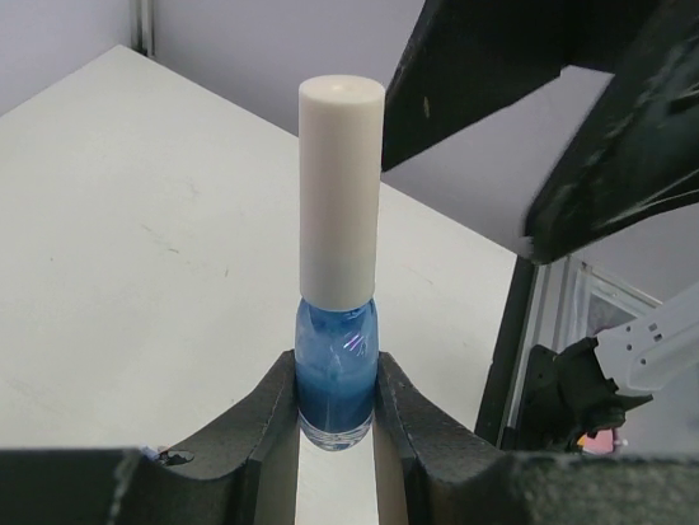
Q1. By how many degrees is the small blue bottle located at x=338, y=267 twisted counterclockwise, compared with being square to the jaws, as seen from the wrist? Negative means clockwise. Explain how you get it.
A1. Ends: upper x=339, y=75; lower x=337, y=449
Axis, lower to upper (right, down, forward): (0.02, -0.87, -0.50)
Fingers: (-0.01, -0.72, 0.70)
Result: -1

